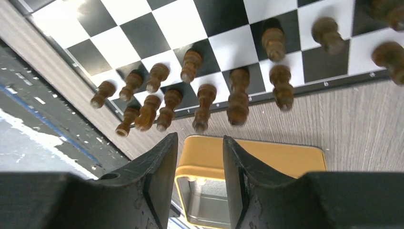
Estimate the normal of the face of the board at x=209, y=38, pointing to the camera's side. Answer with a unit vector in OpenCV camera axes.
x=-0.15, y=0.71, z=-0.69
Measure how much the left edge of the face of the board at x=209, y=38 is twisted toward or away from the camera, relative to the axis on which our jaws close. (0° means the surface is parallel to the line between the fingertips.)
8 deg away from the camera.
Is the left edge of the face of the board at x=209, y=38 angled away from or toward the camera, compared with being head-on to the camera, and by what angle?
8 deg away from the camera.
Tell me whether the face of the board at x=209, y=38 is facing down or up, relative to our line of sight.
Down.
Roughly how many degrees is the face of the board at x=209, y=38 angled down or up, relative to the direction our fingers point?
4 deg up.
